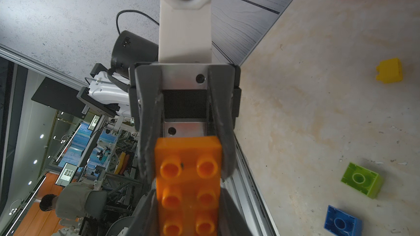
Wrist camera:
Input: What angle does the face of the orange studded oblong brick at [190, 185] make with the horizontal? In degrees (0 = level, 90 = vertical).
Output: 76 degrees
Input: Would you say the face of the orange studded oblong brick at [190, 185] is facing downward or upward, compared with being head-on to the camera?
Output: Downward
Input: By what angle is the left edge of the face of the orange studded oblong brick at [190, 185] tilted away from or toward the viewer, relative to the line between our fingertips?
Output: Toward the viewer by 4 degrees
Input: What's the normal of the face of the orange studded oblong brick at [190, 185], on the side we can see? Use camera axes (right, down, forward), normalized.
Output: [0.19, 0.25, -0.95]
